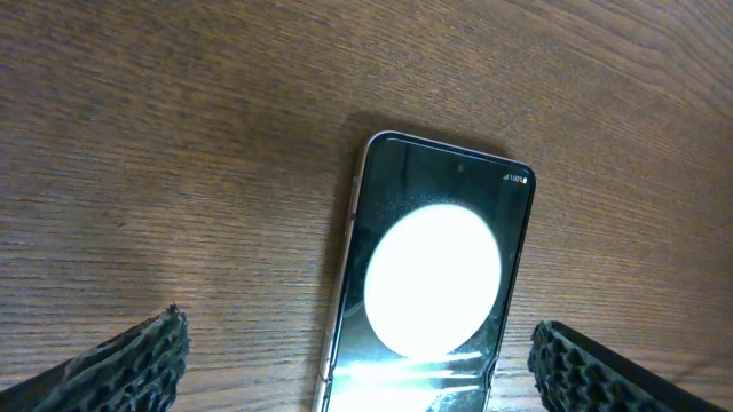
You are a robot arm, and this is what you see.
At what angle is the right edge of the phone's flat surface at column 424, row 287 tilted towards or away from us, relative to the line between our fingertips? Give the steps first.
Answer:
Normal (right, down, forward): [0.35, 0.14, -0.93]
Line between the fingertips: [1.00, 0.01, 0.00]
Result: 21° away from us.
